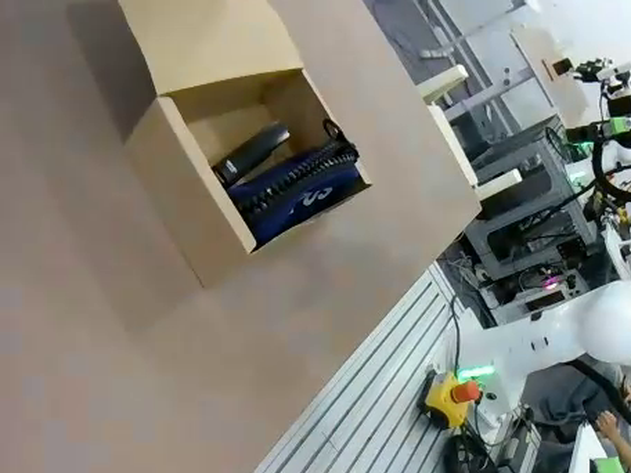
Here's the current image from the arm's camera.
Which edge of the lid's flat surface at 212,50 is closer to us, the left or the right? the left edge
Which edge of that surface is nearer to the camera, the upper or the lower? the lower edge
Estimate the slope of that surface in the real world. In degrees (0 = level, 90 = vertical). 3°
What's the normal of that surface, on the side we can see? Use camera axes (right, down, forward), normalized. x=0.68, y=-0.34, z=-0.65
